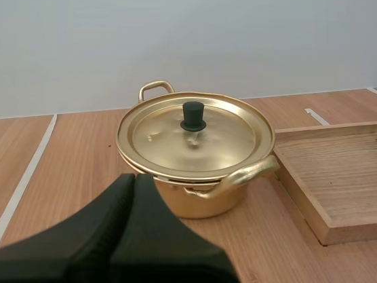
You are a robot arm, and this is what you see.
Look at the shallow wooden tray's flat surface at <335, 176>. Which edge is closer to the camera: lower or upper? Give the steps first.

Normal (right, down, forward): (0.00, -0.82, -0.58)
Result: the lower edge

